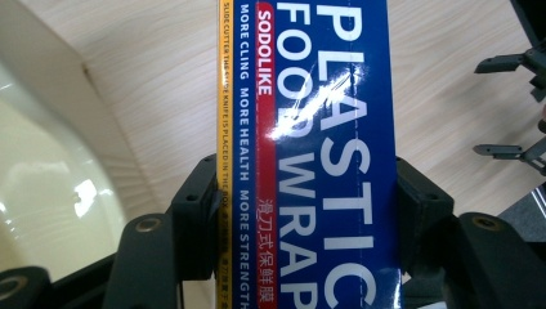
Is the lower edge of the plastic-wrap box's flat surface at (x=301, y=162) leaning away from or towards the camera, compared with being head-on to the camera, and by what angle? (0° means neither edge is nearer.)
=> 5 degrees towards the camera.
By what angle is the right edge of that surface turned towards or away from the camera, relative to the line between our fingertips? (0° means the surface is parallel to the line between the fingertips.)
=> 1 degree away from the camera.
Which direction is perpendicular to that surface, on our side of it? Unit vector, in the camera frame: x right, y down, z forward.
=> (0.01, -0.12, -0.99)
